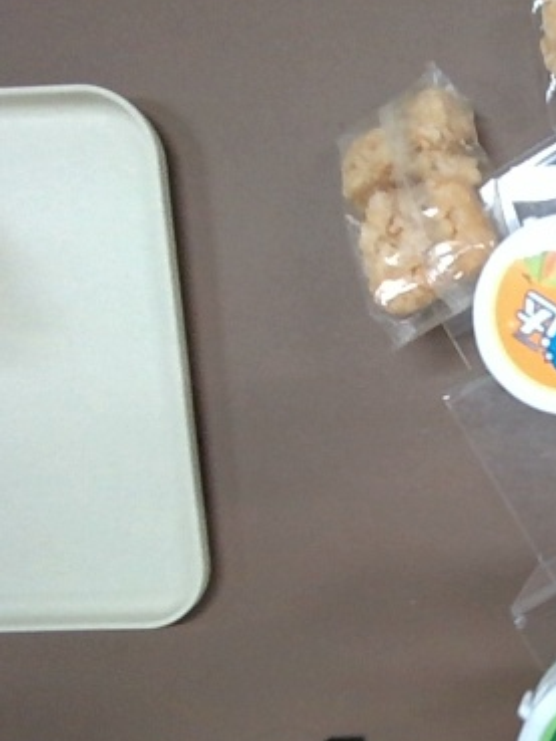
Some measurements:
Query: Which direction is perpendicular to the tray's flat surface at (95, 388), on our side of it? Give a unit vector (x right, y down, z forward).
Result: [-0.47, 0.00, -0.88]
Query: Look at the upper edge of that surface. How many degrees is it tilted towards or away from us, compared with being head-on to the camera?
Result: 2° towards us.
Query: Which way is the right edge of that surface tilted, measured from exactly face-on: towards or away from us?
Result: Towards us.
